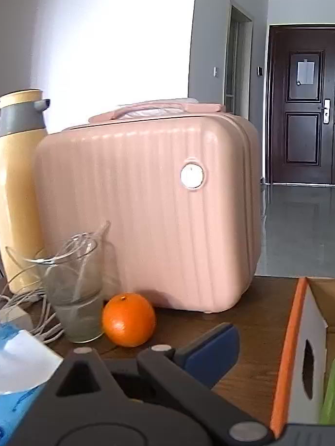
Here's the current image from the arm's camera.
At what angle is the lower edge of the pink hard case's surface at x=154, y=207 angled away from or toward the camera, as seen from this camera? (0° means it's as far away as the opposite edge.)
19° away
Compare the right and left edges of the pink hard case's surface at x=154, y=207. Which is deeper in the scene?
left
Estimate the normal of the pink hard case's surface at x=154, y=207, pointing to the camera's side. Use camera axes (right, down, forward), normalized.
[-0.41, 0.32, -0.85]
